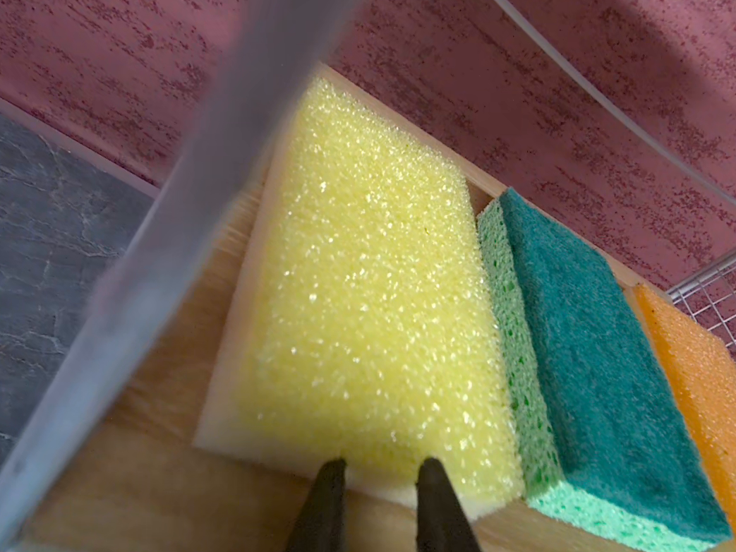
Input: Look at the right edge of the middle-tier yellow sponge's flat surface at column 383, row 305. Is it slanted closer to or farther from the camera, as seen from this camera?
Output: farther
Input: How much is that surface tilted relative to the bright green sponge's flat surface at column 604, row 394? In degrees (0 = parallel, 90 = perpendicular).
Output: 3°
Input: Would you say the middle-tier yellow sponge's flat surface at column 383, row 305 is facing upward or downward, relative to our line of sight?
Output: up
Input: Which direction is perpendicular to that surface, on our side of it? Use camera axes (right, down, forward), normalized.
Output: [0.52, -0.52, -0.68]
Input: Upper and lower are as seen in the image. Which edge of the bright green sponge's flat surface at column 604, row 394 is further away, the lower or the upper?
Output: upper
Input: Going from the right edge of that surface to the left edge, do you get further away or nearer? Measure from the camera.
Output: nearer
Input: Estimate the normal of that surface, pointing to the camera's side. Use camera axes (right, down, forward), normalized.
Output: [0.56, -0.54, -0.63]
